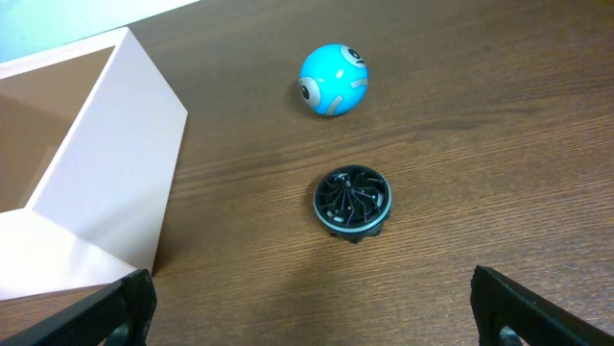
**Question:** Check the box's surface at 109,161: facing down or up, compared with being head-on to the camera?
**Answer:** up

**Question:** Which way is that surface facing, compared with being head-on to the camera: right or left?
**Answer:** right

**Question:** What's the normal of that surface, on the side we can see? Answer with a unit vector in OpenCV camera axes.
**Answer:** (0.97, -0.20, -0.14)

